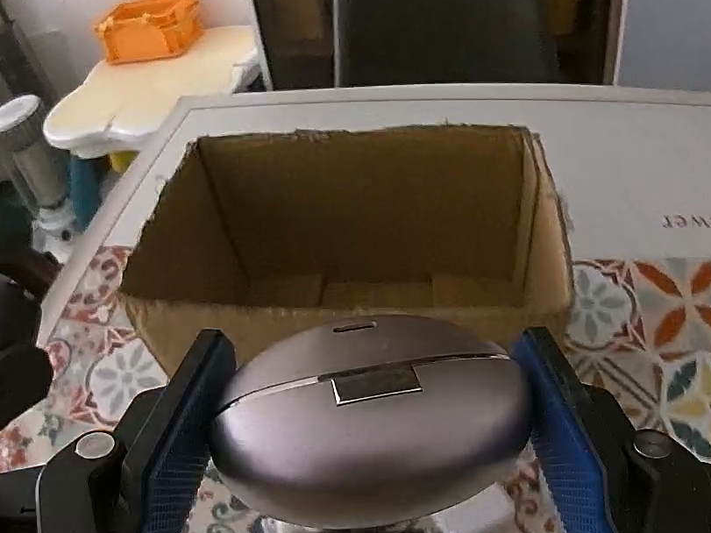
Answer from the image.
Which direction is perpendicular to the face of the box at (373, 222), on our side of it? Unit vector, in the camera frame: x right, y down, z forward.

x=-0.10, y=0.75, z=-0.66

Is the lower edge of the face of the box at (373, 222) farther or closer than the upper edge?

Farther.

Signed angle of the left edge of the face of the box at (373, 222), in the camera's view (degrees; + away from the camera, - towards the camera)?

6

